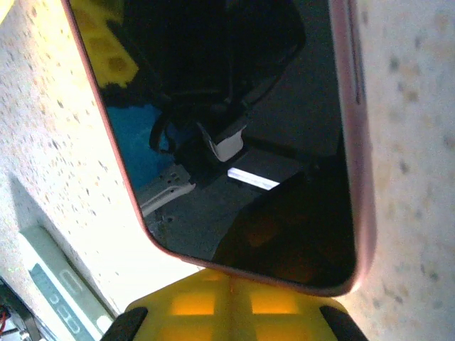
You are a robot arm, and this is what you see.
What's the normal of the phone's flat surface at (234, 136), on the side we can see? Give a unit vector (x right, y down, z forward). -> x=-0.56, y=0.32, z=-0.76
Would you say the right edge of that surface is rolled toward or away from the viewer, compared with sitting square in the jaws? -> Toward
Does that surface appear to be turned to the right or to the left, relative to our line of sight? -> Left
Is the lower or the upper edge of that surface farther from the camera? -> Lower
